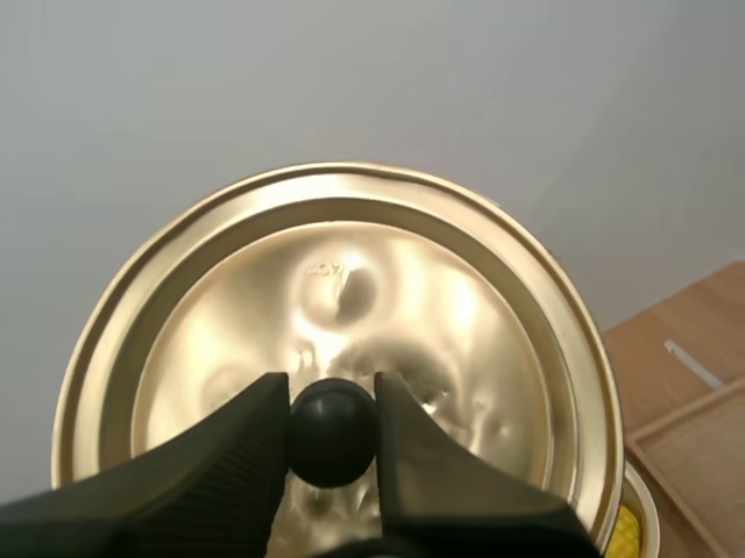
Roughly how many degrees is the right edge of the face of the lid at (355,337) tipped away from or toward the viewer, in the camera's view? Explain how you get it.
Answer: Normal (right, down, forward): [-0.05, -0.19, -0.98]
Result: Toward by 5 deg.
